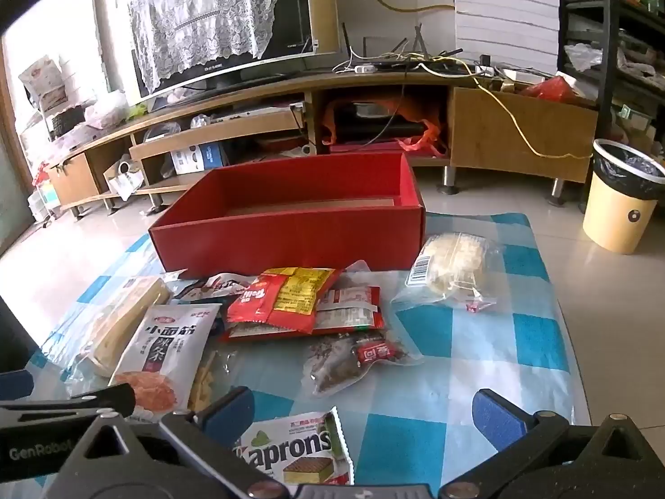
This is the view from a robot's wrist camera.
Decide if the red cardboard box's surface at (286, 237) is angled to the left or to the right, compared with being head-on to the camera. Left
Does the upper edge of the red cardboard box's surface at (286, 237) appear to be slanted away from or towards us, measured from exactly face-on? Towards
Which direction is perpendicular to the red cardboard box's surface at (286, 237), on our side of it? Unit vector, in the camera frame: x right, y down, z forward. x=-0.10, y=0.49, z=-0.87
